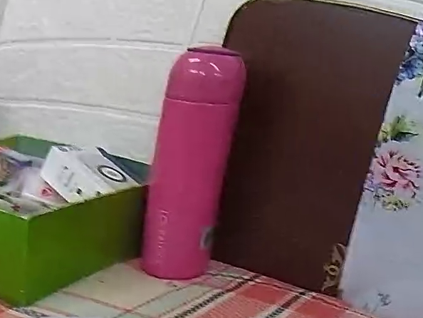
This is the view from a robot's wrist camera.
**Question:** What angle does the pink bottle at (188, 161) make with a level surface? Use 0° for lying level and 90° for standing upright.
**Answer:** 88°

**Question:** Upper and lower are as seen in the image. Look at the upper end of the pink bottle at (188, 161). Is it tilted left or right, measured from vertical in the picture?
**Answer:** right

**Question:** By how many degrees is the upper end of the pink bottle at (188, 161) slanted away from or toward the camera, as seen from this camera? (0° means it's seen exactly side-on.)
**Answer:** toward by 13°

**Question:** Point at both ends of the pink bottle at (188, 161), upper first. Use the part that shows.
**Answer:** (210, 45) and (176, 280)

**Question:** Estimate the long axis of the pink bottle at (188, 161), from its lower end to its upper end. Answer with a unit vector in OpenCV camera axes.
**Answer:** x=0.11, y=-0.97, z=-0.21

